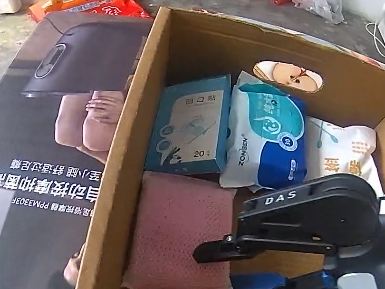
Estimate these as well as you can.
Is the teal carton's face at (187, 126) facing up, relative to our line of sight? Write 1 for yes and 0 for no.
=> 1
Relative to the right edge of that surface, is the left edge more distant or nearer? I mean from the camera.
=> more distant
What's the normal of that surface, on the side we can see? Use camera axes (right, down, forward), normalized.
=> (-0.31, -0.60, -0.74)
